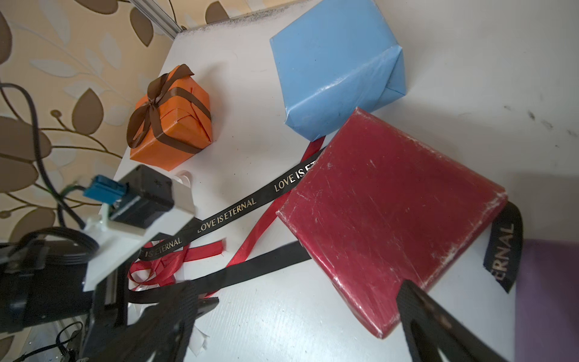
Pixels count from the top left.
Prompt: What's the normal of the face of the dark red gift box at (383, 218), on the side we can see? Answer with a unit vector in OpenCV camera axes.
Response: x=-0.45, y=-0.27, z=-0.85

